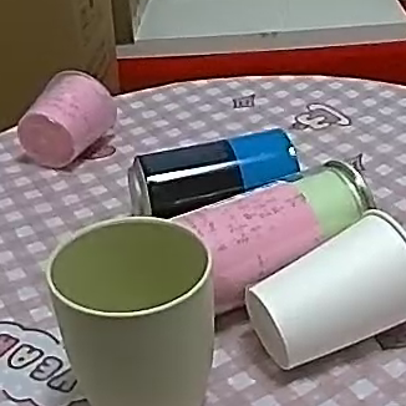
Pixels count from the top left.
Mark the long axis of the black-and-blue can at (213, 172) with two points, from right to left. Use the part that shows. (297, 148) and (129, 194)
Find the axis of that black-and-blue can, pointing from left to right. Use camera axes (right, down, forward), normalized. [0.95, -0.26, 0.19]
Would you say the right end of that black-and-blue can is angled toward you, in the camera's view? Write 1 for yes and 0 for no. 0
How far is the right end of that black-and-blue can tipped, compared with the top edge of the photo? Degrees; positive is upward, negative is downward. 15
